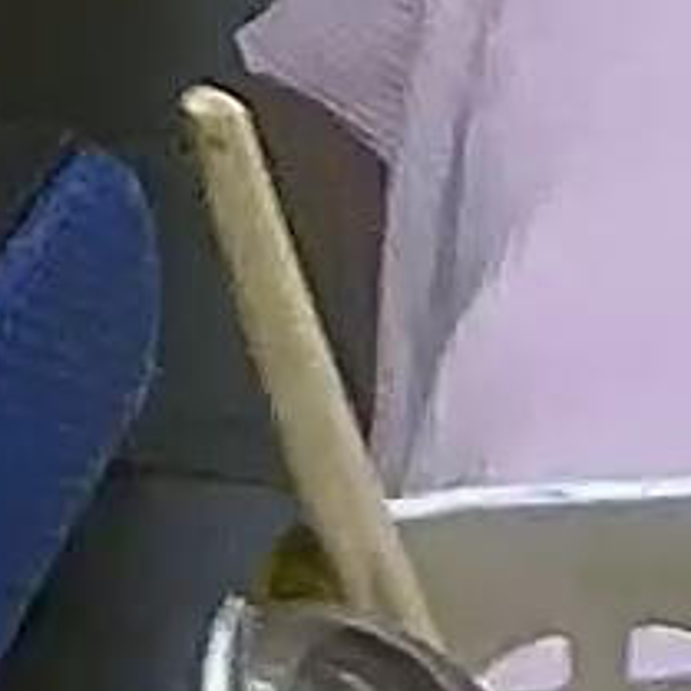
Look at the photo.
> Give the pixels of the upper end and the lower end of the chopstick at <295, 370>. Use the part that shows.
<209, 83> and <394, 653>
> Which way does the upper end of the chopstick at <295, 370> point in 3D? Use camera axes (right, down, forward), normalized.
(-0.20, -0.72, -0.66)
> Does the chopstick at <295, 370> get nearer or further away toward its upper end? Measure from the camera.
Nearer.
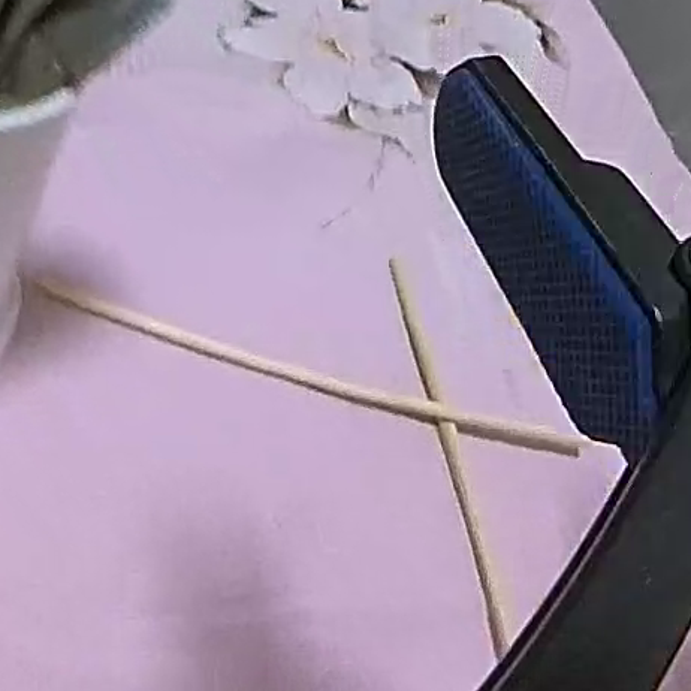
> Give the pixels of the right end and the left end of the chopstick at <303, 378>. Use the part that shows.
<584, 445> and <28, 278>
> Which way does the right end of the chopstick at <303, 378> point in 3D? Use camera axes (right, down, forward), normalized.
(0.92, 0.32, 0.21)
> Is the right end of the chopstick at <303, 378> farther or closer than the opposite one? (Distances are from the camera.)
Farther.
